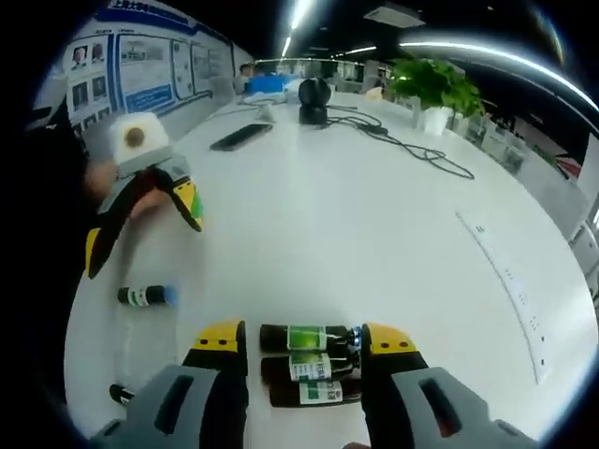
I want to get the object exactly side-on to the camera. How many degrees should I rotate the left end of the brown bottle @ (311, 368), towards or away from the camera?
Turn it 1 degree away from the camera

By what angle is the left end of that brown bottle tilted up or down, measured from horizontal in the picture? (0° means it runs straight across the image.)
4 degrees down

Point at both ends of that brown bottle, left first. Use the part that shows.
(261, 369) and (360, 361)

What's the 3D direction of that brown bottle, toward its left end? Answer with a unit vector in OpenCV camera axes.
(-1.00, 0.06, -0.01)

